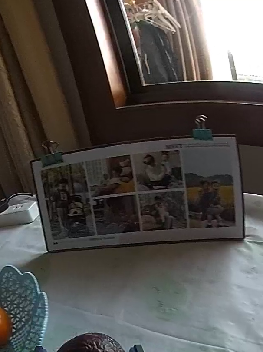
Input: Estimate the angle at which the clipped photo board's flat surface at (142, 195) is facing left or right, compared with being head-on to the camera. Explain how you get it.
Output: Normal (right, down, forward): (-0.11, 0.00, -0.99)
Result: 4° left.
